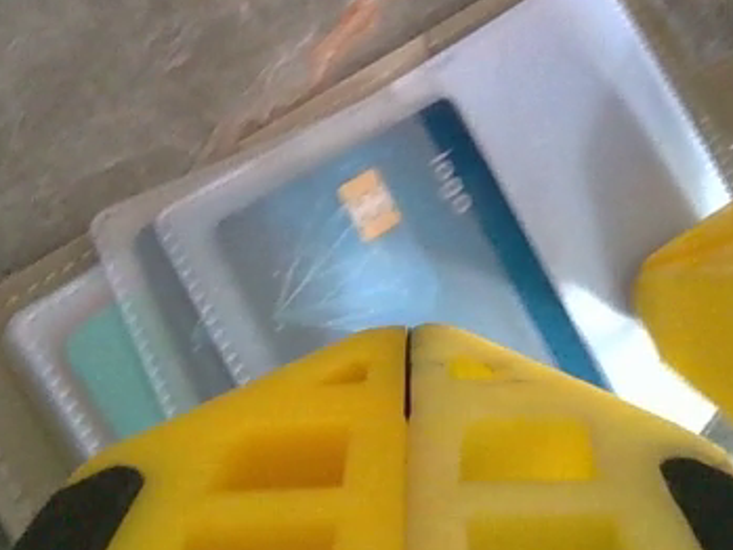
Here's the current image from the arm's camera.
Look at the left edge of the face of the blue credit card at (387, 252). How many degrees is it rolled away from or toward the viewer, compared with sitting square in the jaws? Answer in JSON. {"direction": "toward", "degrees": 29}
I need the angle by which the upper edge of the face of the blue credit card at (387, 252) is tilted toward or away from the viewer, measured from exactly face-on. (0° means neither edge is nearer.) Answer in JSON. {"direction": "away", "degrees": 6}
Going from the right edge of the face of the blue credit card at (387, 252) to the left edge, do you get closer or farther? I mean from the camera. Closer
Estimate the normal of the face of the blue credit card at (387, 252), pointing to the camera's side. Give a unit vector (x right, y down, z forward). x=0.40, y=-0.06, z=-0.91
